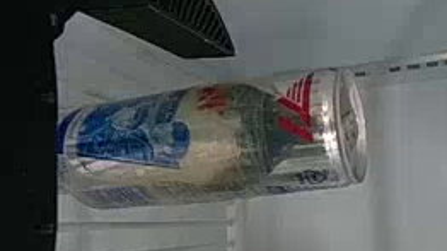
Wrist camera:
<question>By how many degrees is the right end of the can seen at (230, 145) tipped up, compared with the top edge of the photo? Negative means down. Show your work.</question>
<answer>Ends: right (365, 126); left (57, 169)
Result: 8</answer>
